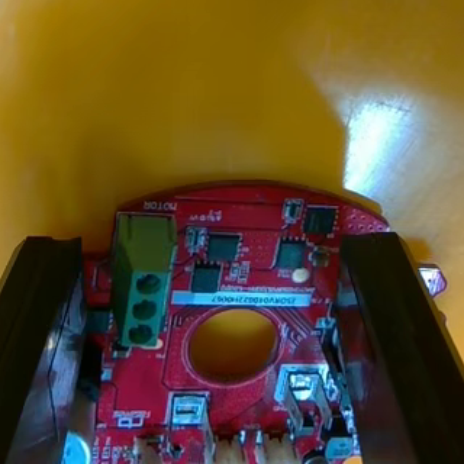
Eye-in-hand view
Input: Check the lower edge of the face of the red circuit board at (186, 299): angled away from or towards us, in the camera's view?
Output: away
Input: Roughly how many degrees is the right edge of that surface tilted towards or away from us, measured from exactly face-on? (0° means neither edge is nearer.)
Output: 9° away
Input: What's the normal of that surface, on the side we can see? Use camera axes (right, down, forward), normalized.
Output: (0.17, 0.60, -0.78)
